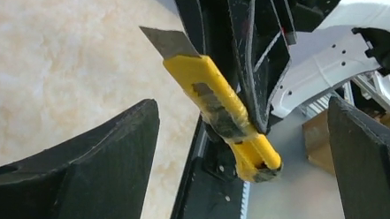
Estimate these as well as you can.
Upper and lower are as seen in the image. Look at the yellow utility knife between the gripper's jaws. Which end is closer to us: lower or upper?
upper

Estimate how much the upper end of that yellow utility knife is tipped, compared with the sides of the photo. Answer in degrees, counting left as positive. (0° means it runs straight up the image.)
37

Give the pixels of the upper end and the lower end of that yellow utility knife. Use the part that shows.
(153, 17) and (273, 178)

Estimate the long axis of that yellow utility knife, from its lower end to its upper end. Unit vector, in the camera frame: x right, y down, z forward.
(-0.47, -0.56, -0.68)

